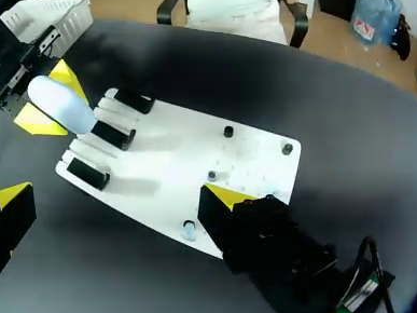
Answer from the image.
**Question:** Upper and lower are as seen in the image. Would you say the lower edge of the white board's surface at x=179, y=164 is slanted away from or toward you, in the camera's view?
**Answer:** toward me

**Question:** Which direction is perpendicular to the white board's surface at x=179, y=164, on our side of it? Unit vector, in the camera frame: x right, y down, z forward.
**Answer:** (0.01, -0.38, -0.92)

